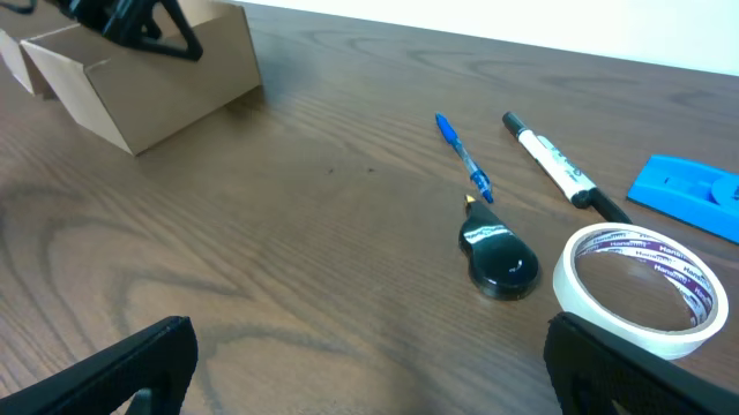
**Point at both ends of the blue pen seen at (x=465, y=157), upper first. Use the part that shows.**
(x=436, y=114) and (x=494, y=200)

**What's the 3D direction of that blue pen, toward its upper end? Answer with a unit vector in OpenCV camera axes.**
(-0.22, -0.69, 0.69)

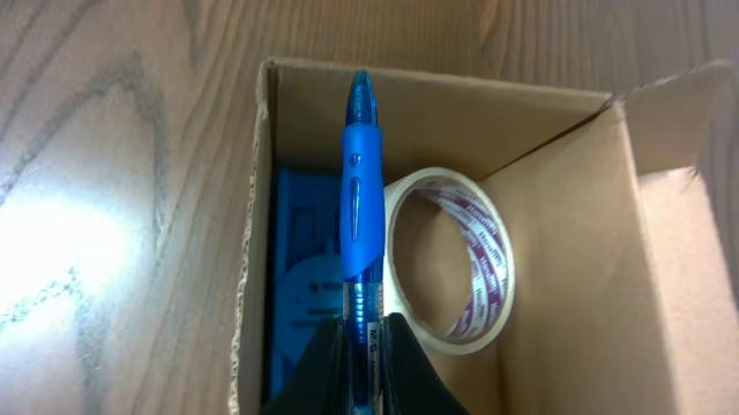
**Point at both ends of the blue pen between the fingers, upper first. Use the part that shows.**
(x=361, y=72) and (x=364, y=412)

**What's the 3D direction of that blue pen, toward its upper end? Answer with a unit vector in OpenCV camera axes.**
(-0.01, -0.99, 0.17)

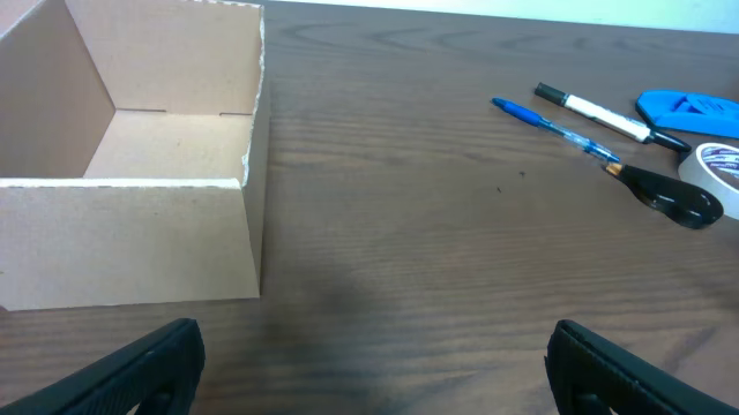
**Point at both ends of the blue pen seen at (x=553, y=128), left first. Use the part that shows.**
(x=492, y=99) and (x=620, y=160)

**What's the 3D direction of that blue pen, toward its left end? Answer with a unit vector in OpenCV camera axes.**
(-0.82, -0.51, 0.26)

